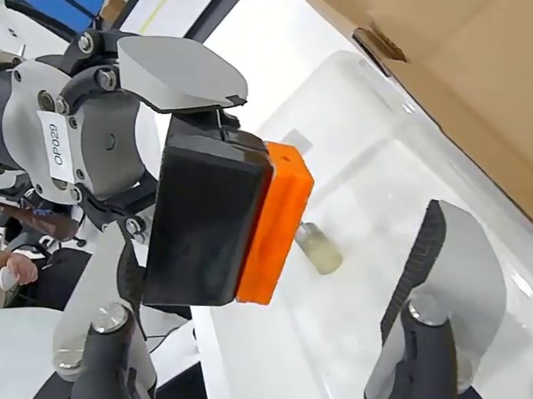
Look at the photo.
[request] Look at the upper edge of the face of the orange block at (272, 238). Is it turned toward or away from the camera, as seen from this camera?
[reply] toward the camera
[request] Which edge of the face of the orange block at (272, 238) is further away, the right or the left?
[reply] the right edge
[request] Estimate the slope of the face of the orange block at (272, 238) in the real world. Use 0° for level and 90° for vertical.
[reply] 73 degrees
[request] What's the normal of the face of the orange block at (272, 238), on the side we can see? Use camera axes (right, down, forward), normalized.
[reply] [0.20, 0.40, -0.89]
